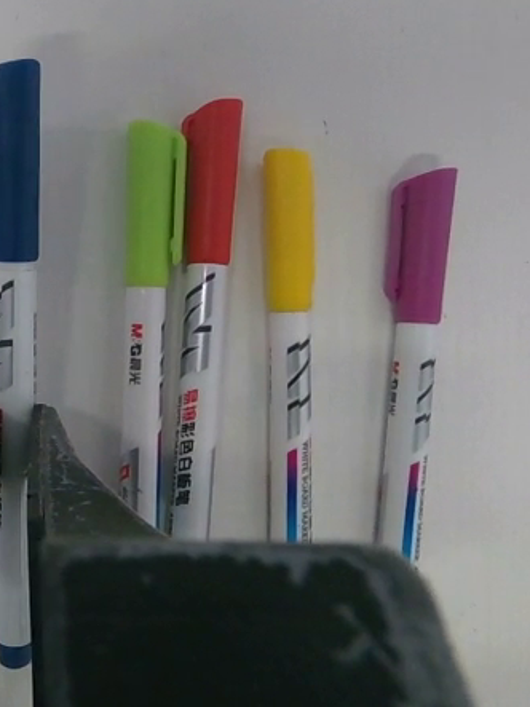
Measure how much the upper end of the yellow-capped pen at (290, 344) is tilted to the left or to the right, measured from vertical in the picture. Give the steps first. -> Ends: upper (289, 147); lower (290, 541)
Result: 0°
